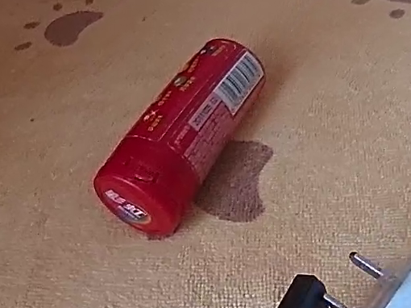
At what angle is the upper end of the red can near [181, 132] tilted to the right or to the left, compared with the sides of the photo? to the right by 35°
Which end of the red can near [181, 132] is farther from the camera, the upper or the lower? the upper end
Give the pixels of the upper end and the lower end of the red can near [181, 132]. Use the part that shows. [246, 46] and [123, 222]
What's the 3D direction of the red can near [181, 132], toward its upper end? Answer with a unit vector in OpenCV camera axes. [0.44, -0.68, 0.59]
